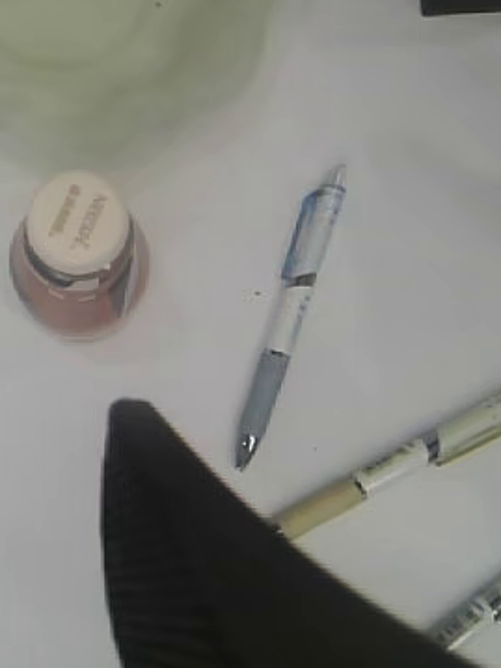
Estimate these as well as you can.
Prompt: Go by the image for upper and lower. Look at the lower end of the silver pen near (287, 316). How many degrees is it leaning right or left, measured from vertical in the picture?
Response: 17 deg left

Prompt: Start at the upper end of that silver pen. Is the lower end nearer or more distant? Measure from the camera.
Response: nearer

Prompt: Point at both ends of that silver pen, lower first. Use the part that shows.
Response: (241, 468) and (334, 164)

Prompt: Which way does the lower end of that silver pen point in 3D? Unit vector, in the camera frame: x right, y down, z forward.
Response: x=-0.30, y=0.95, z=-0.13

